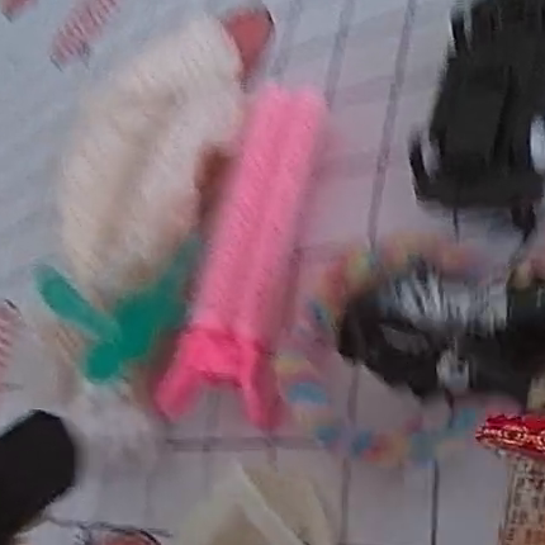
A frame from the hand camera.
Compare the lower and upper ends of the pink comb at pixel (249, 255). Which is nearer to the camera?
the lower end
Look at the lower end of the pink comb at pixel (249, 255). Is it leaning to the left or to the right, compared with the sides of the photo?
to the left
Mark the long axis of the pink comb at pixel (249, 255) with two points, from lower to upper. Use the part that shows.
(212, 427) and (299, 87)
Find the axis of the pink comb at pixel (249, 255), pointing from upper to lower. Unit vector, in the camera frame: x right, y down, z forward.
[-0.21, 0.92, -0.33]
